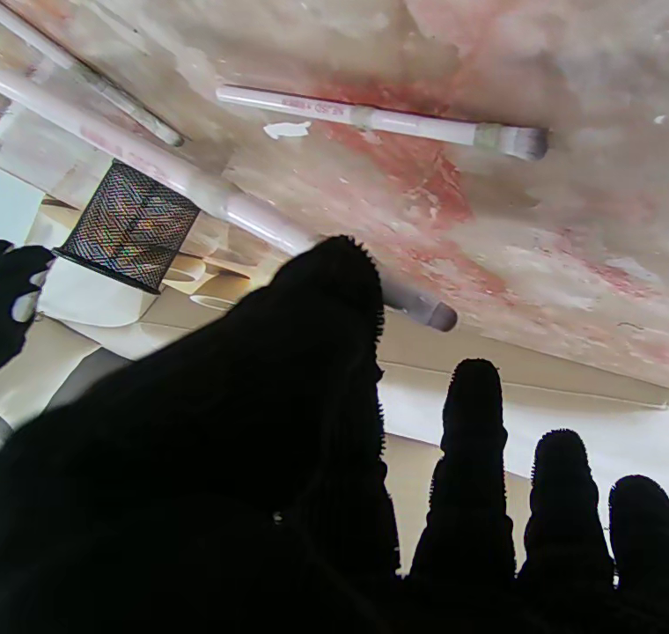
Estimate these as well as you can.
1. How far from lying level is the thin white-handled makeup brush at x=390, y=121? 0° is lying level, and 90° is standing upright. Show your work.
Ends: right x=548, y=147; left x=216, y=93
Axis, left to right (right, down, forward): [0.80, 0.28, -0.53]
Up: [-0.39, 0.91, -0.12]
Result: 1°
